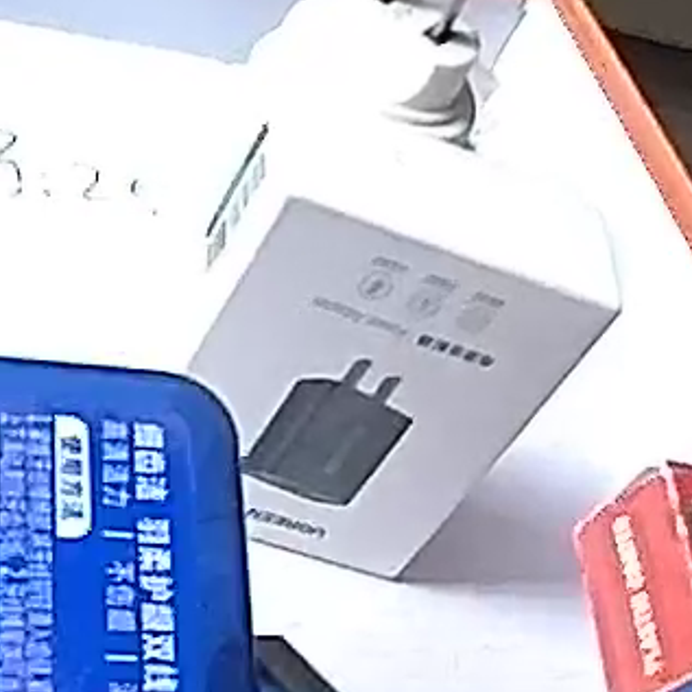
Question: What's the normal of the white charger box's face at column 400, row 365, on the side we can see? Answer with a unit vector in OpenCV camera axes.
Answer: [0.04, 0.70, -0.71]

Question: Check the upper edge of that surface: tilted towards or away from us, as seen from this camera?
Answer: Towards

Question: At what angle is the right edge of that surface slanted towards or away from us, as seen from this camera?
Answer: 6 degrees away

